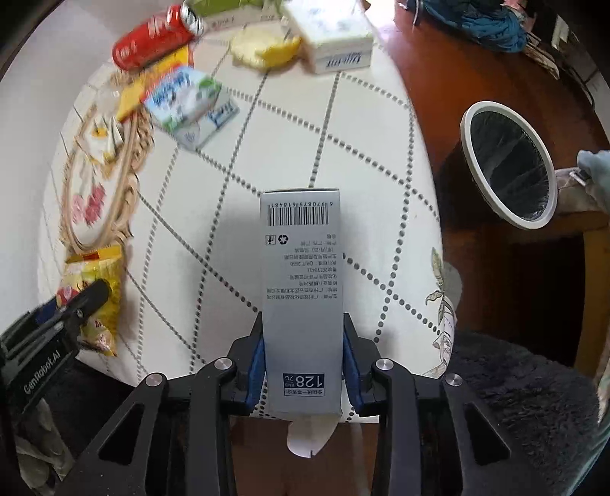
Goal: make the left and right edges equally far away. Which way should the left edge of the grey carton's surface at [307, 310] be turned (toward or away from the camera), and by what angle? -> turn it toward the camera by 4°
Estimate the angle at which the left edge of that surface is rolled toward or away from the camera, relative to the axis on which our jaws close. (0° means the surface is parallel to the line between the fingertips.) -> away by 4°
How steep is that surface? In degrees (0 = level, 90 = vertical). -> 6°
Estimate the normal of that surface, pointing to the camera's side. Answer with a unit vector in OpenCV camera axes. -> [-0.07, -0.02, -1.00]
